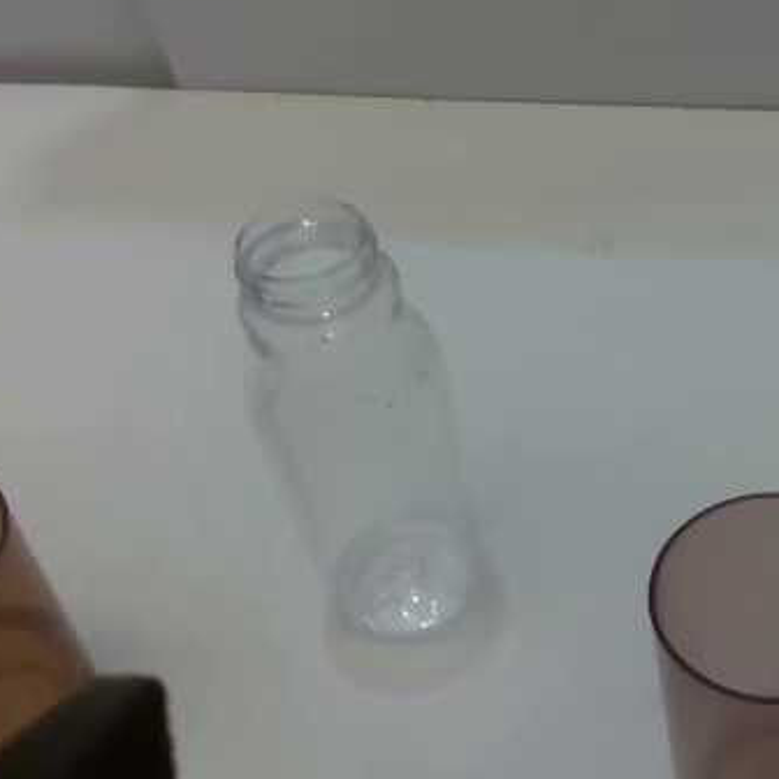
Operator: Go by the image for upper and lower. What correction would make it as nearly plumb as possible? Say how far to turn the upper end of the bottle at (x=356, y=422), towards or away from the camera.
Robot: Turn it 2 degrees towards the camera.
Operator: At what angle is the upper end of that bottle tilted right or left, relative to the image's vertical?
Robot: 16 degrees left.
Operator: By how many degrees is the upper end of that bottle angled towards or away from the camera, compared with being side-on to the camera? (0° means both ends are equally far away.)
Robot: 44 degrees towards.
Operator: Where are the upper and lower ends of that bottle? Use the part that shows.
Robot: (x=294, y=204) and (x=417, y=638)
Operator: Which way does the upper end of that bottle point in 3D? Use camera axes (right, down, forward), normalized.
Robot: x=-0.18, y=-0.72, z=-0.67
